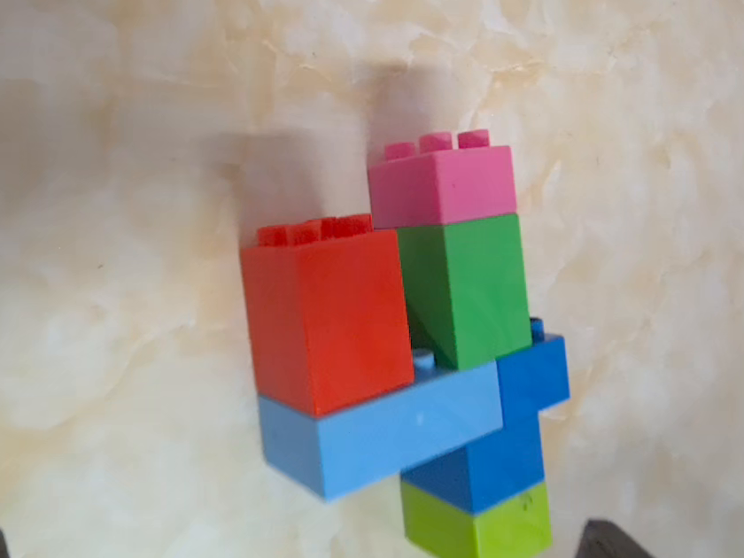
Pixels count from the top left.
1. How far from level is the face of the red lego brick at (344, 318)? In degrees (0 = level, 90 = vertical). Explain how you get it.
Normal (right, down, forward): (0.58, 0.02, -0.81)
Up: (0.63, 0.04, -0.77)
Result: 4 deg
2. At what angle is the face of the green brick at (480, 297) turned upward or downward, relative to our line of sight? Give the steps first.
Normal (right, down, forward): (0.62, 0.04, -0.78)
Result: 5 deg down
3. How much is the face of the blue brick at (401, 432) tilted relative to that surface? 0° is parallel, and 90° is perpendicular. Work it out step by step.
Normal (right, down, forward): (0.62, -0.01, -0.79)
Other normal: (0.62, 0.04, -0.78)
Result: 3 deg
